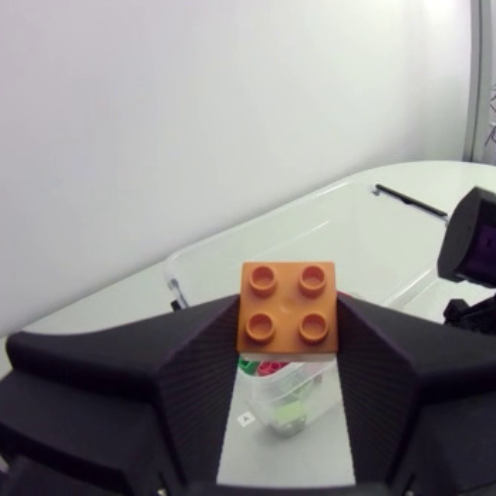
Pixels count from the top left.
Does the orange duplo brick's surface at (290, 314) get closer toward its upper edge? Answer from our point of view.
no
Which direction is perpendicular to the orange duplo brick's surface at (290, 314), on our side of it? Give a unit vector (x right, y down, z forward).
(-0.12, -0.40, -0.91)
